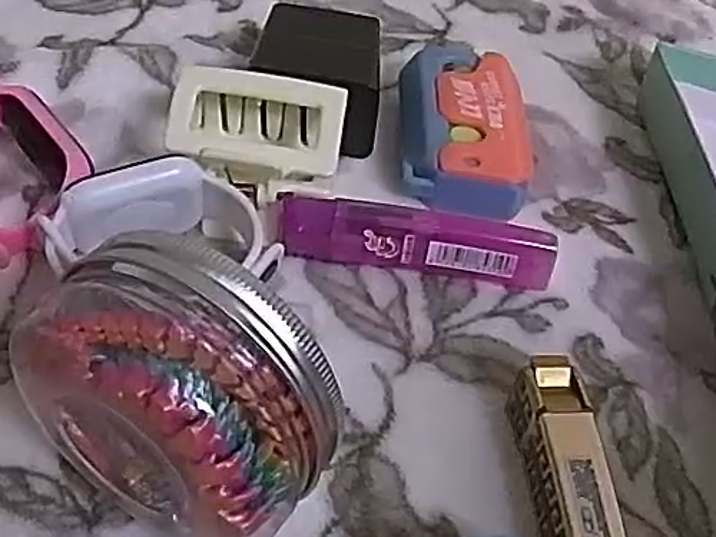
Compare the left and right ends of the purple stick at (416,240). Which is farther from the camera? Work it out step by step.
Ends: right (555,267); left (274,221)
Axis, left to right (right, down, forward): [0.99, 0.11, 0.11]
Result: The right end
